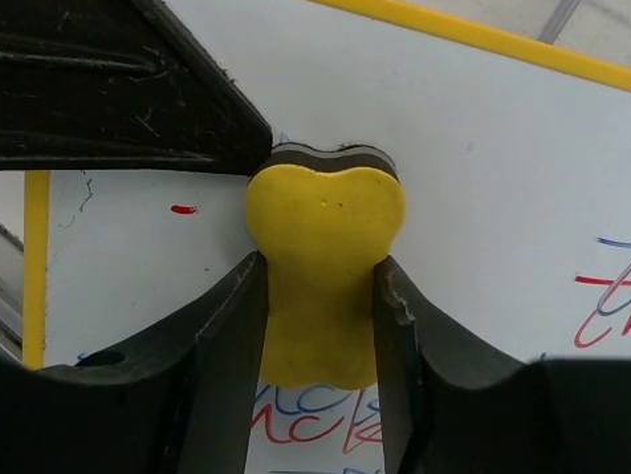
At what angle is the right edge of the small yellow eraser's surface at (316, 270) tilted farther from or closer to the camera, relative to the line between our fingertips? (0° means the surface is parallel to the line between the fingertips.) 1° farther
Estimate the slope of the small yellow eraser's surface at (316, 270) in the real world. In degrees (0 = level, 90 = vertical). 31°
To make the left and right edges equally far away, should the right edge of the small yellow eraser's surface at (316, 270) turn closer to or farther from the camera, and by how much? Turn it 2° farther from the camera
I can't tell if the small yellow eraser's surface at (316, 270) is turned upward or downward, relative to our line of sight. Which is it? Down
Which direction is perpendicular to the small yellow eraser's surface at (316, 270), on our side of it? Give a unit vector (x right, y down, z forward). (-0.03, 0.46, -0.89)
